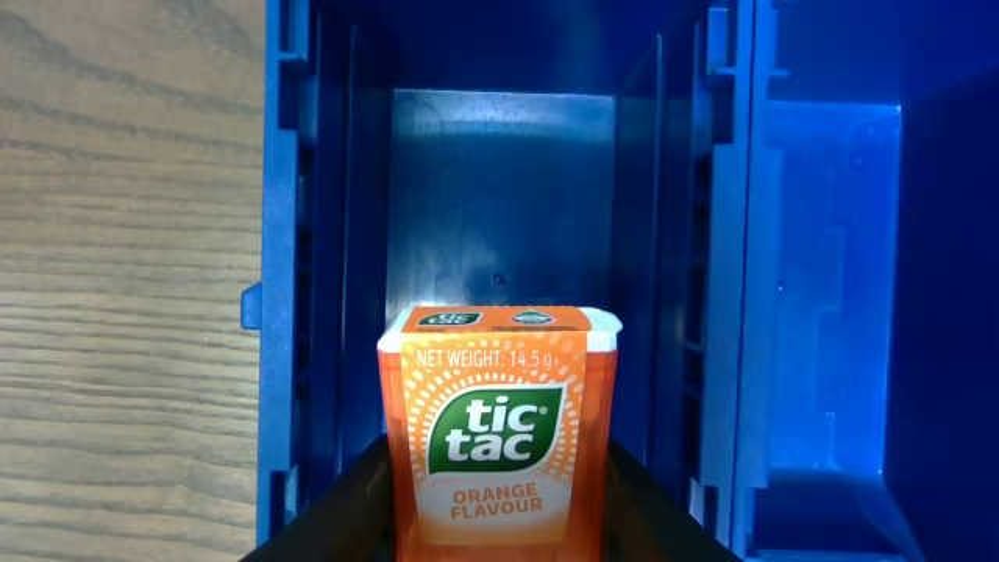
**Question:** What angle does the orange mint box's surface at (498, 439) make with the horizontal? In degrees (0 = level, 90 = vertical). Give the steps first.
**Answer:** Normal (right, down, forward): (0.03, 0.22, -0.98)
Up: (-0.02, 0.01, -1.00)
Result: 12°

